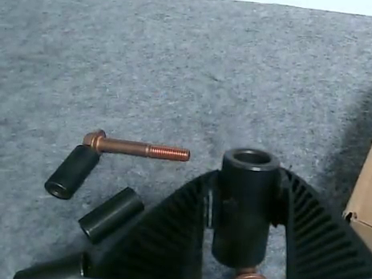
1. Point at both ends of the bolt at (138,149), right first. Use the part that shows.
(189,156) and (83,140)
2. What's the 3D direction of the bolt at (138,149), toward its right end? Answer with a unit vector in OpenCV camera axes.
(0.96, 0.15, -0.24)
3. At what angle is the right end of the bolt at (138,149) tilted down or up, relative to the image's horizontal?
down by 8 degrees
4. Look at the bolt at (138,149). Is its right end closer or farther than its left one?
closer
